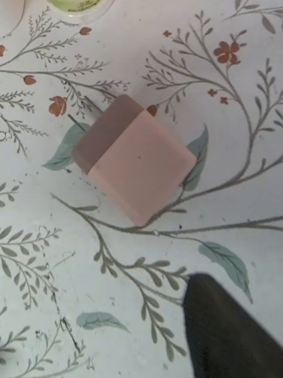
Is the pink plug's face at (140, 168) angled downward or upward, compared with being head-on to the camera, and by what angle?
5° up

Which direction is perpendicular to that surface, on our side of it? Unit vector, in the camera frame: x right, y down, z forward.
[0.03, -0.04, -1.00]

